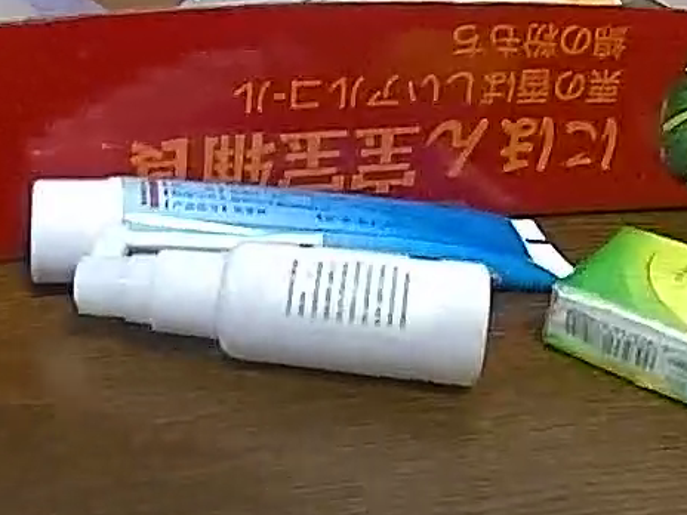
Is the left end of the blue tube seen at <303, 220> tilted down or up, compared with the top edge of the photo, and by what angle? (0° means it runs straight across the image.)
4 deg up

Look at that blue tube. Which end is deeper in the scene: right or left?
right

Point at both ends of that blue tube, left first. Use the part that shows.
<32, 204> and <572, 245>

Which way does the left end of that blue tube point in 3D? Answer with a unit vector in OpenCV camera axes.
[-0.94, -0.06, -0.34]

